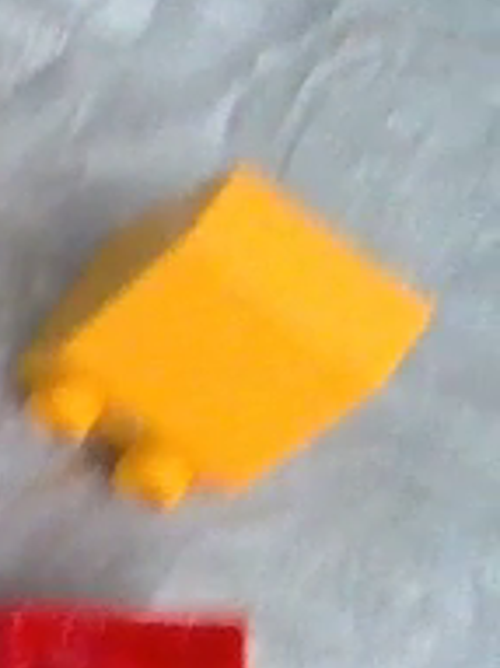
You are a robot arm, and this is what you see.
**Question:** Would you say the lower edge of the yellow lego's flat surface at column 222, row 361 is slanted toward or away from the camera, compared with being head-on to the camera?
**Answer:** Away.

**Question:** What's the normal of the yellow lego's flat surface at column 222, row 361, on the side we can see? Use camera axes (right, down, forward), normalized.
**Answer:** (0.04, 0.39, -0.92)

